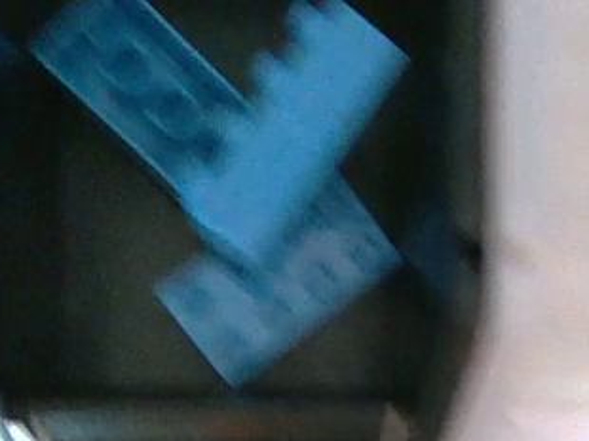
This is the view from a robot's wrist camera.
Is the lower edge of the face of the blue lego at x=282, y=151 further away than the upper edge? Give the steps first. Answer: Normal (right, down, forward): (0.05, -0.27, -0.96)
Result: Nope.
